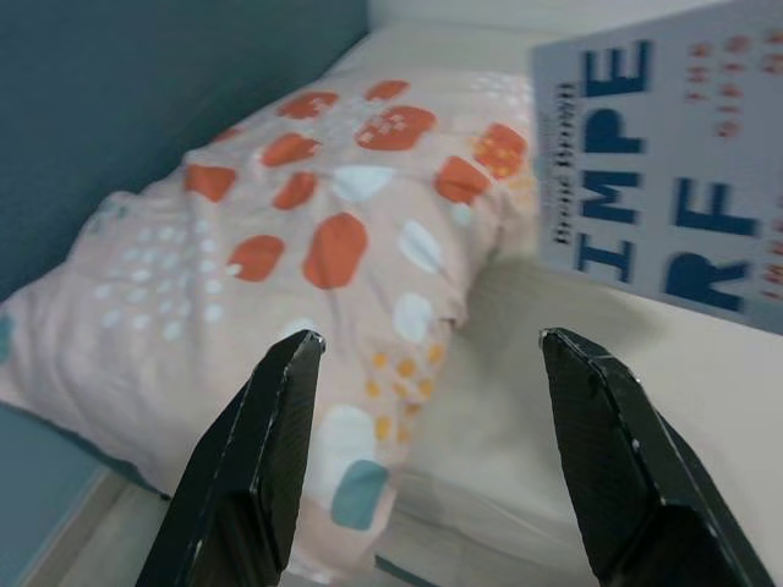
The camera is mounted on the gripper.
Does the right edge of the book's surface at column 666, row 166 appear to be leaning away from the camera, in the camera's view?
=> No
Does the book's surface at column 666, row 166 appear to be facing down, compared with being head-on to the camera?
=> Yes
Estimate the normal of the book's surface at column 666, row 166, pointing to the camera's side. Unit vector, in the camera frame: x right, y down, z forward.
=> [-0.84, 0.28, -0.47]
